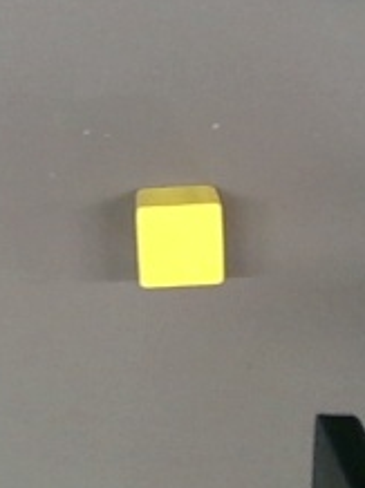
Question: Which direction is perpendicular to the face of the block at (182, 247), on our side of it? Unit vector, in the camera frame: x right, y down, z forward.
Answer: (0.04, 0.28, -0.96)

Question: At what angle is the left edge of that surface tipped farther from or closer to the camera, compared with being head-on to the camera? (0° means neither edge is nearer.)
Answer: 3° closer

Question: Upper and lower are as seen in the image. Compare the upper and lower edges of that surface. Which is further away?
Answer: Lower

